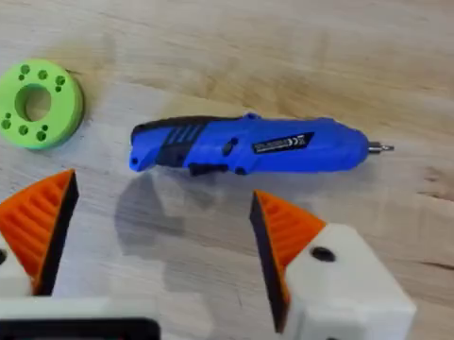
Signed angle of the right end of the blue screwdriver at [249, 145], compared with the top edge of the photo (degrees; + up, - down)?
-1

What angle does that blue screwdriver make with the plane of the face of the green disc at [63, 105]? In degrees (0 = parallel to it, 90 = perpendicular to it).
3°

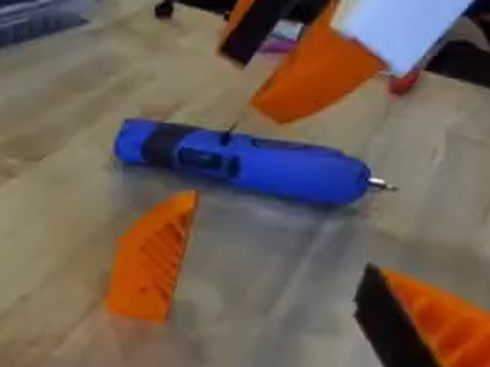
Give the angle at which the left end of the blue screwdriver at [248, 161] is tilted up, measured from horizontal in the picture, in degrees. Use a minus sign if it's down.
11

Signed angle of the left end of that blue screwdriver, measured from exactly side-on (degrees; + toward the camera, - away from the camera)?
0

